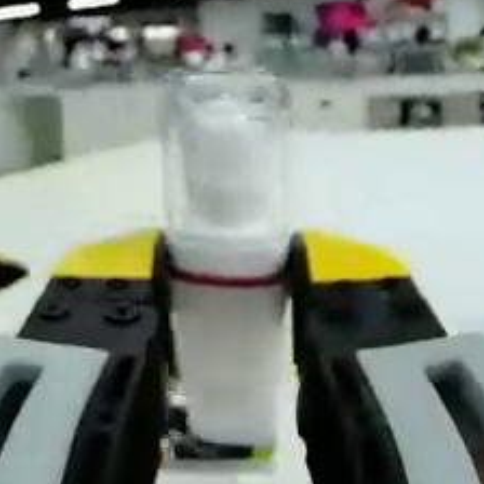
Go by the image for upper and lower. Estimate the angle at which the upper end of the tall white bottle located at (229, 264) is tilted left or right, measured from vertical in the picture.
0°
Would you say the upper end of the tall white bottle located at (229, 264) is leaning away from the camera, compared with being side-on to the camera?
no
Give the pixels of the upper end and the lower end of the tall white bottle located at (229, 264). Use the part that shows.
(230, 72) and (229, 451)
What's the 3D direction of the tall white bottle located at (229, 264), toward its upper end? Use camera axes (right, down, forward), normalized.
x=0.01, y=-0.84, z=-0.54
